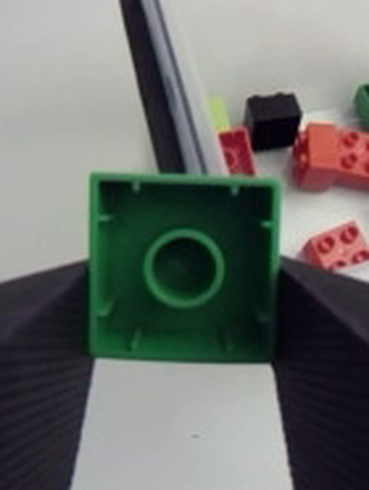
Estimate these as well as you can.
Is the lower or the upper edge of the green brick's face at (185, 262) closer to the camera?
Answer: The upper edge.
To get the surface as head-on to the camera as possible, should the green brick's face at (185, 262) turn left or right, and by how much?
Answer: Turn it 1° left.
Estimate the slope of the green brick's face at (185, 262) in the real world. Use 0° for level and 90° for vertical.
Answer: 27°.
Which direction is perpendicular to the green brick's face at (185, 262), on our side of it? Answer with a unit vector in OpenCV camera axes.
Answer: x=0.02, y=0.13, z=-0.99
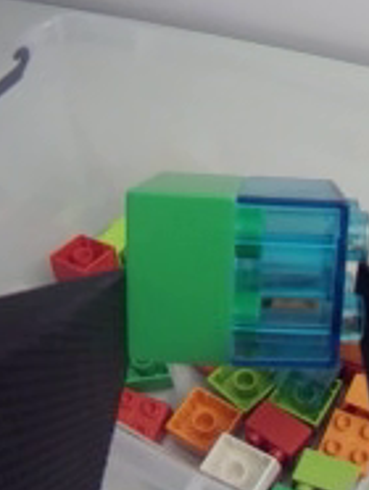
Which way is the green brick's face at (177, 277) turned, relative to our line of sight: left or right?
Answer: Left.
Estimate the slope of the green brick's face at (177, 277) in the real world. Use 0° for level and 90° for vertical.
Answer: 48°.
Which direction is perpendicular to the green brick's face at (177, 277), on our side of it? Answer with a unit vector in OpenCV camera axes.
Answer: x=-0.17, y=0.19, z=-0.97
